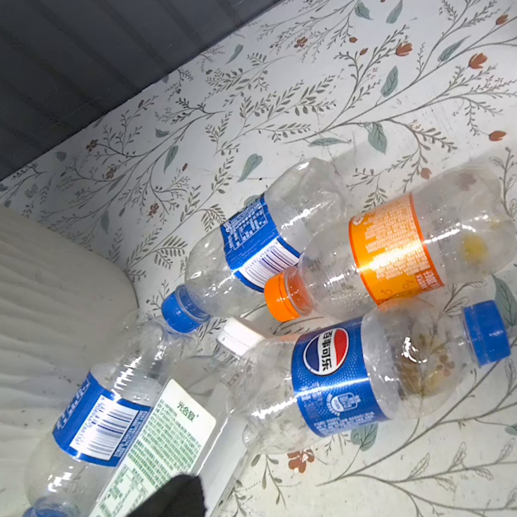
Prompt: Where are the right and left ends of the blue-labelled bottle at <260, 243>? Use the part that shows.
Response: <336, 170> and <176, 324>

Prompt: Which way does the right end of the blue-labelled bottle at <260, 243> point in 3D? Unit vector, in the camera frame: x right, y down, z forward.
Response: (0.67, -0.64, -0.37)

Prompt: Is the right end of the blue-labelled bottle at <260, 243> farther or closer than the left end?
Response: Closer

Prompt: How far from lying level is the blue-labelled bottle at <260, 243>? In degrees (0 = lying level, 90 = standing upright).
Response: 5 deg

